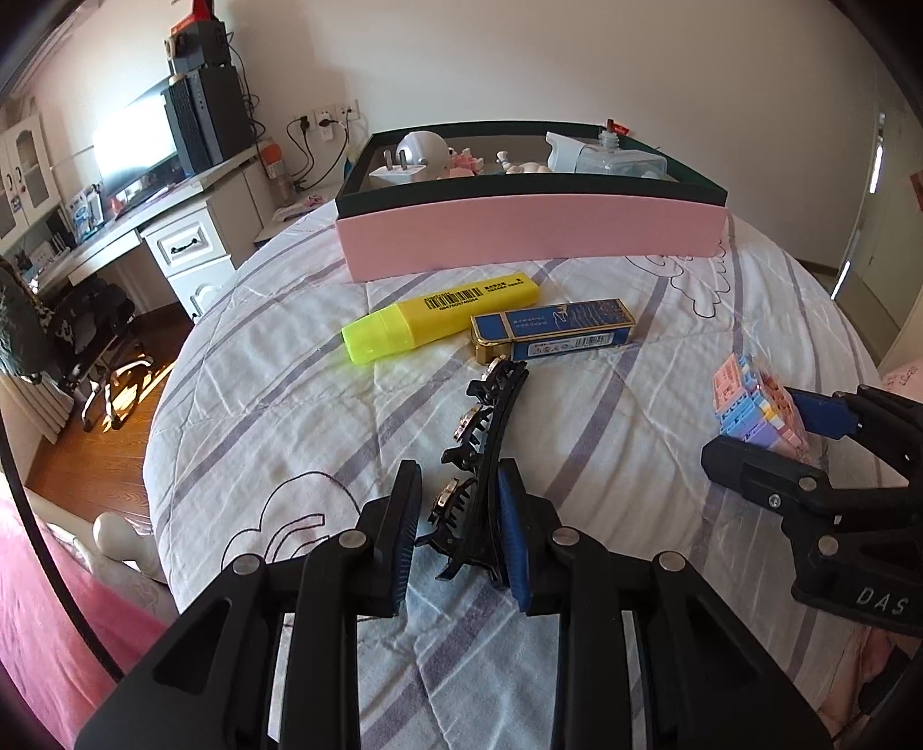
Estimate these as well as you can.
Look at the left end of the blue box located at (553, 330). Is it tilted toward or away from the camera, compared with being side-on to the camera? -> Toward.
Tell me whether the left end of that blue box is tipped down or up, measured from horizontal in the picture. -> Down.
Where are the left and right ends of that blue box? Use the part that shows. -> (472, 342) and (634, 319)
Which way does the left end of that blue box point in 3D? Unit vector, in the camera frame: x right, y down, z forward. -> [-0.98, 0.16, -0.09]
